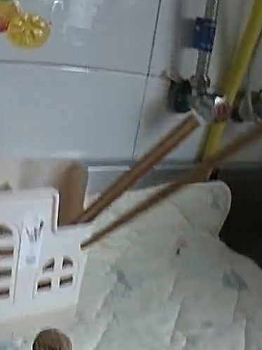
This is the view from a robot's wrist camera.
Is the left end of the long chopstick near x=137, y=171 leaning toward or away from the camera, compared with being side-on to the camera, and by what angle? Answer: 11 degrees away from the camera.
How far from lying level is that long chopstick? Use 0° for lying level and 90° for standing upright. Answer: 54 degrees.
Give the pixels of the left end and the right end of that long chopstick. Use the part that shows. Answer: x=76, y=226 and x=199, y=117
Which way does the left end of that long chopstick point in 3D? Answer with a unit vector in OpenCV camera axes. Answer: x=-0.73, y=0.65, z=0.20
